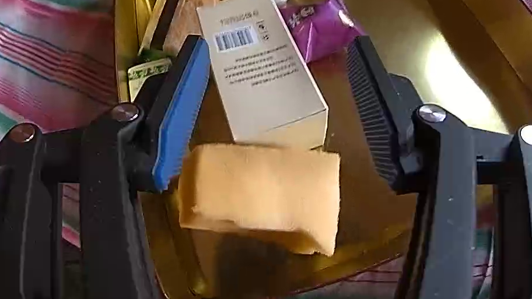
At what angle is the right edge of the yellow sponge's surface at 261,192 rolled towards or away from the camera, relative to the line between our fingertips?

Away by 22°

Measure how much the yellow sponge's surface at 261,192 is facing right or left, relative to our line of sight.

Right by 21°

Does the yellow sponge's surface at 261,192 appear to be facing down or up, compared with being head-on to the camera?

Up

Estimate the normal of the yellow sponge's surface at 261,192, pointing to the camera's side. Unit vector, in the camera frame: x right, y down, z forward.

(0.36, -0.27, -0.89)

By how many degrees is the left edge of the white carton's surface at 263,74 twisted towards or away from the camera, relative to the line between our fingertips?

Away by 3°

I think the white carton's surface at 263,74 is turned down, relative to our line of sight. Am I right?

No

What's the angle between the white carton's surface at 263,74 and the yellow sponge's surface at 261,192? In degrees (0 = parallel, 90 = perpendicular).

25°

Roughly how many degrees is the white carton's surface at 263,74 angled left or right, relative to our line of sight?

Left by 5°

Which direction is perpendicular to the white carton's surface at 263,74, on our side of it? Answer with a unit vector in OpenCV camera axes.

(-0.07, -0.34, -0.94)

